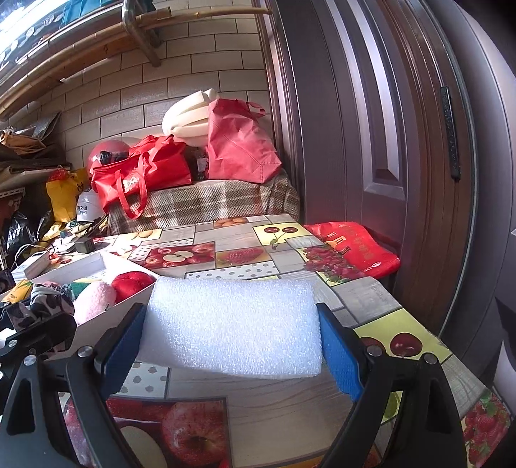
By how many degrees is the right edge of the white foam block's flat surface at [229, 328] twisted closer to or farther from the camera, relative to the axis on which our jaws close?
Closer by 7 degrees

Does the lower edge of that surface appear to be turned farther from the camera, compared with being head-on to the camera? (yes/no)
No

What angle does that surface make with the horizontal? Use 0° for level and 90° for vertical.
35 degrees

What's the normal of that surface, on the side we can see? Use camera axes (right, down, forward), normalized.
(-0.01, -0.59, -0.81)

